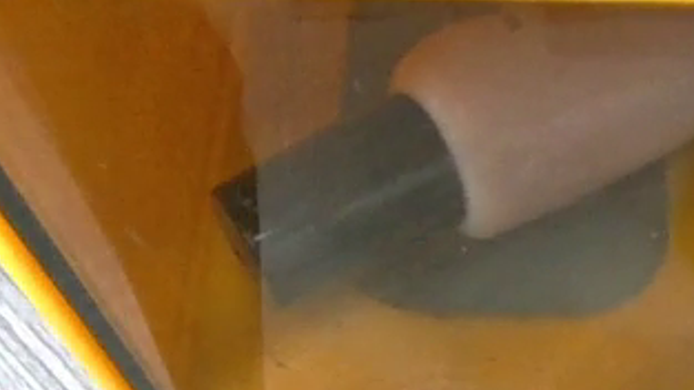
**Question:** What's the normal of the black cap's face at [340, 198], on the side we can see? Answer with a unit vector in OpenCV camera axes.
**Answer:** [-0.07, 0.78, -0.62]

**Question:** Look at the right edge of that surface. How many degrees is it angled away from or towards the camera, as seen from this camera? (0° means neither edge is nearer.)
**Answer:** 7° towards the camera

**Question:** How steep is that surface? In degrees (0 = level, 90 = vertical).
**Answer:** 90°

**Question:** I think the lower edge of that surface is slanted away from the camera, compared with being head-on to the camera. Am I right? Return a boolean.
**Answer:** True

